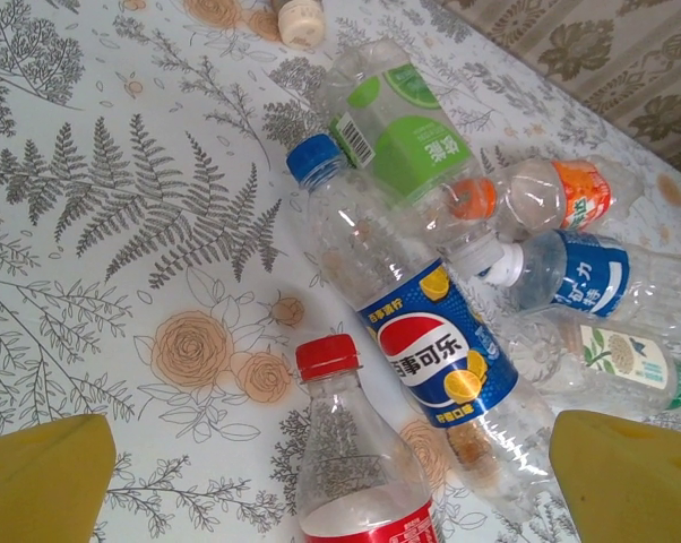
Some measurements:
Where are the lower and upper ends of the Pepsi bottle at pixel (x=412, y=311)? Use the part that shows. (x=548, y=506) and (x=296, y=146)
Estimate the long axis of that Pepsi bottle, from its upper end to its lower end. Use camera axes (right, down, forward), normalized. [0.57, 0.82, -0.08]
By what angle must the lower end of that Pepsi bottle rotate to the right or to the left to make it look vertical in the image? turn it left by 35°
